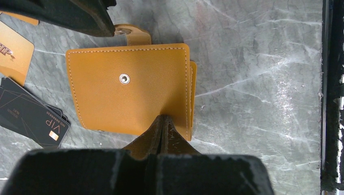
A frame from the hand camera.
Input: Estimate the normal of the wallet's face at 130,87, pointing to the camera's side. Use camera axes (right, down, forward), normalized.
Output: [-0.16, 0.33, -0.93]
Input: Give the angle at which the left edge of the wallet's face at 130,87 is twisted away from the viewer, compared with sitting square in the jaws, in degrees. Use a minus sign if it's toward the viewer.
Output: 9
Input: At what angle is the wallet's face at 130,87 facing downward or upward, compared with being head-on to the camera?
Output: downward by 18°
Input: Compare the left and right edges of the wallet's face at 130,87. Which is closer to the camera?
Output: the right edge
